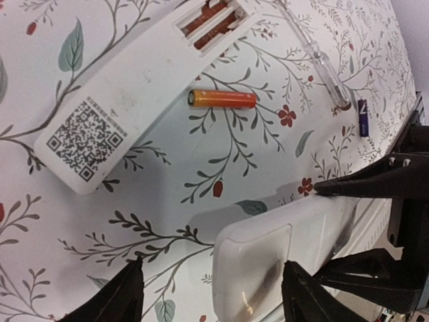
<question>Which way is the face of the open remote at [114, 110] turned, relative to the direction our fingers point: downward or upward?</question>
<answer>upward</answer>
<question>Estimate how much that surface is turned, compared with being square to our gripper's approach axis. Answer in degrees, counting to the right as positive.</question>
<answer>30</answer>
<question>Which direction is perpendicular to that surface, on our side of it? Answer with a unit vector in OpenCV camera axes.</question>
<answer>x=0.47, y=0.09, z=-0.88</answer>
